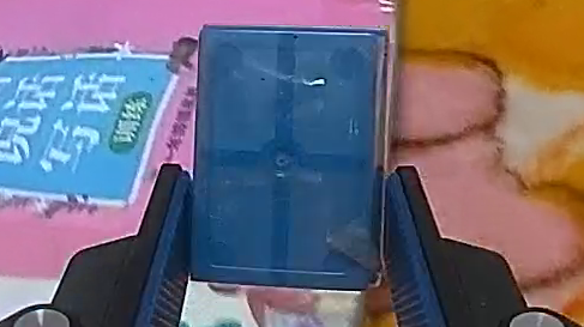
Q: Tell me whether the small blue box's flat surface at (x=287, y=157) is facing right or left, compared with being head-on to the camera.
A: Left.
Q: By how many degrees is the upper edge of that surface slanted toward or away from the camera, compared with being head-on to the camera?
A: Toward by 5°.
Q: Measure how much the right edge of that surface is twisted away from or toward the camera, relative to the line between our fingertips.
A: Toward by 11°.
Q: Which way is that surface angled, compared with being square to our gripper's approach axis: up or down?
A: Up.
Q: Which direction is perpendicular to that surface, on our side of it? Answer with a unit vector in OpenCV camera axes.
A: [-0.17, 0.10, -0.98]
